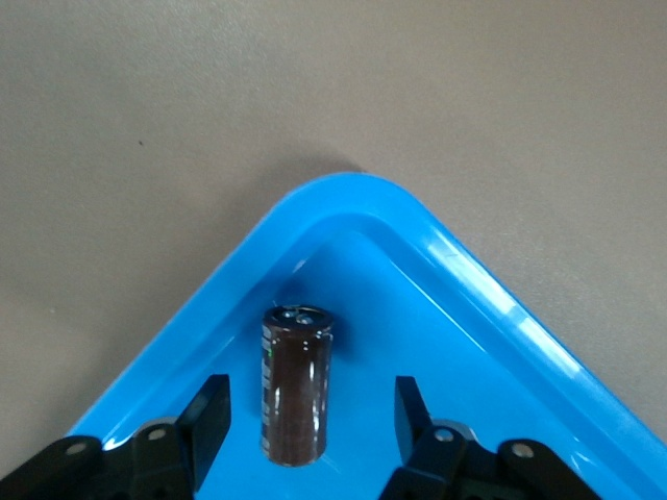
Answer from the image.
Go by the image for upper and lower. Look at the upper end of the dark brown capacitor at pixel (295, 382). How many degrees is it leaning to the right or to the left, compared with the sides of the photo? right by 2°
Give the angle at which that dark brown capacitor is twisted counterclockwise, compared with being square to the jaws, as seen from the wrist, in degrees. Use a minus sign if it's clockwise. -4
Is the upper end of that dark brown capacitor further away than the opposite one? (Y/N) N
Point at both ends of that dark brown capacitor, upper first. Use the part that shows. (298, 305) and (293, 467)
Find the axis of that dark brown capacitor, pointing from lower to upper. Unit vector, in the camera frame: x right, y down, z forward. [0.05, -0.99, -0.15]
